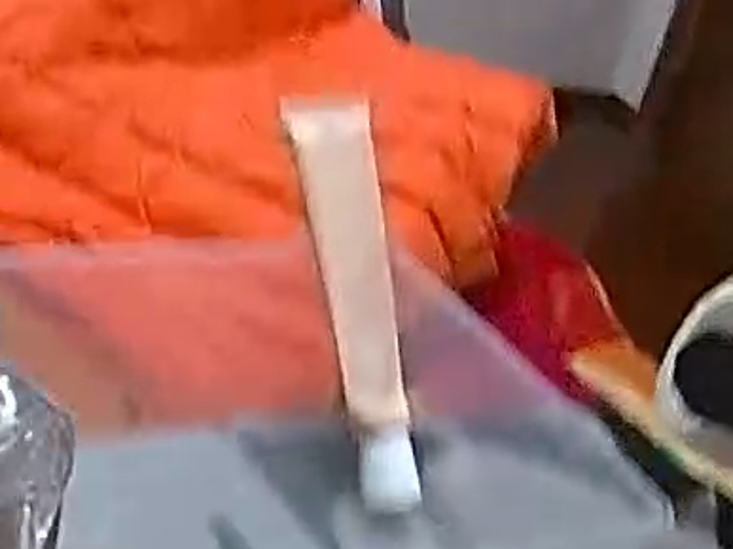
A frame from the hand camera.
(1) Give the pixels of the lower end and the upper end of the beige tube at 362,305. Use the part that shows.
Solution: 393,515 and 323,97
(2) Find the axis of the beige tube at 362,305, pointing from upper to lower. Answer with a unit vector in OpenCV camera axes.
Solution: [0.17, 0.97, -0.16]
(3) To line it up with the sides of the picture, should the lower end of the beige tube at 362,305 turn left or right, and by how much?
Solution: Turn it left by 9 degrees.
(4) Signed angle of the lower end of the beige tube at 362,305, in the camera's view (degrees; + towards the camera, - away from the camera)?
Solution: 8
